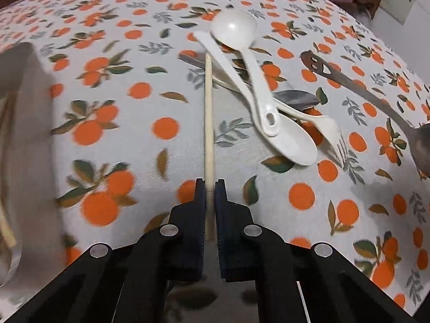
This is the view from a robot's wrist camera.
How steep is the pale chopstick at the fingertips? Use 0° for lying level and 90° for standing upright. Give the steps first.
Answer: Ends: upper 207,52; lower 210,240
Axis, lower to upper (right, down, forward): (-0.03, -0.87, 0.50)
Up: (0.10, -0.47, -0.88)
Result: 2°.
